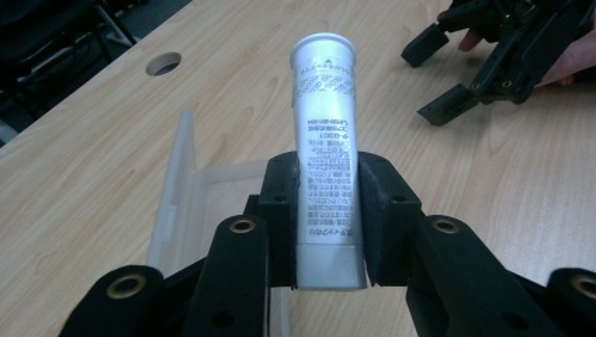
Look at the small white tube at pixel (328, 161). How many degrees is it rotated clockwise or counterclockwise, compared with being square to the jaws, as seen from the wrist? CCW by 1°
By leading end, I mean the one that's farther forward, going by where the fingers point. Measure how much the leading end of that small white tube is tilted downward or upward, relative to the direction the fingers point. up by 49°
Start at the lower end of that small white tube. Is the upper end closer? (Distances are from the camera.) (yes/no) no
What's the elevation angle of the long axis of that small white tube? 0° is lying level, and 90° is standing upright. 13°
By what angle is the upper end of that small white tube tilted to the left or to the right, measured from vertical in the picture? left by 3°
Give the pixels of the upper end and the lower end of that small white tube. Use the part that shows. (322, 33) and (333, 288)
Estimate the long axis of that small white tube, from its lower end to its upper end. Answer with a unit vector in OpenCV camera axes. [-0.01, -0.93, 0.37]
